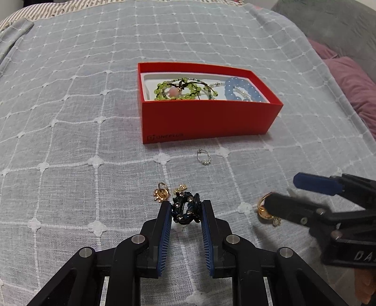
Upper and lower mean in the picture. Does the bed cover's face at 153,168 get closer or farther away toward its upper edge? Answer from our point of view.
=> farther away
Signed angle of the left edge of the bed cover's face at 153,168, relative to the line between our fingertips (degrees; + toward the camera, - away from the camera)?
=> 8
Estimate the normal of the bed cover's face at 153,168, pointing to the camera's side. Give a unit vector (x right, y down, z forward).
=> [0.15, -0.60, -0.79]
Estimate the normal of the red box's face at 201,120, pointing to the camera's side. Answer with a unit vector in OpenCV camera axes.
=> [0.26, 0.78, -0.57]
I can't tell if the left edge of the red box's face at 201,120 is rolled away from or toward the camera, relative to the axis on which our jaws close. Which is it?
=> toward the camera
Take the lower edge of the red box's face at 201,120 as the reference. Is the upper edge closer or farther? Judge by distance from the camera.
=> closer
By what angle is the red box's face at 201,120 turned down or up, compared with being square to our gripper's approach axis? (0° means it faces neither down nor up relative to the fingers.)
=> down by 40°
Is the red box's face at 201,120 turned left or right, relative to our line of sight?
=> right
